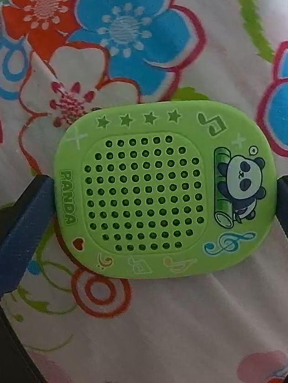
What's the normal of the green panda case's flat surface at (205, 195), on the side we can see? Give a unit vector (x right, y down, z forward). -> (-0.10, 0.11, -0.99)
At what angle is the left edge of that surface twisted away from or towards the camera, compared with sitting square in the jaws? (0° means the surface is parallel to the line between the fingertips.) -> 1° away
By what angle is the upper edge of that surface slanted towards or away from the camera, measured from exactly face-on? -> 7° towards
